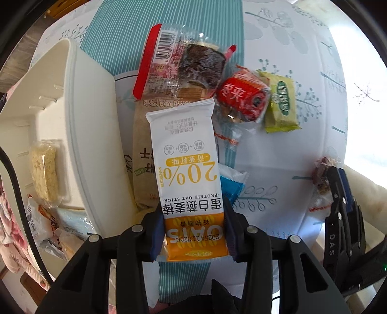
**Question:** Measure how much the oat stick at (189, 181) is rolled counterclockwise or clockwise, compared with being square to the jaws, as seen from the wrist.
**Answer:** counterclockwise by 8°

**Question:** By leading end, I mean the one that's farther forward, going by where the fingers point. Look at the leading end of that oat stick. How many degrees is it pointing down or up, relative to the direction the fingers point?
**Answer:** up by 71°

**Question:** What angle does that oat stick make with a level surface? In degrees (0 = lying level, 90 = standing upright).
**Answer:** 16°

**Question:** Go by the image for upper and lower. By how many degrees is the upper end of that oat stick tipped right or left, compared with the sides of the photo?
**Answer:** left by 7°

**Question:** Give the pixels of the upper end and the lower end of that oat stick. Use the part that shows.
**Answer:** (179, 101) and (199, 260)

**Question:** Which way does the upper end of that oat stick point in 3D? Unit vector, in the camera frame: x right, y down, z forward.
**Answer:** [-0.12, -0.99, 0.10]

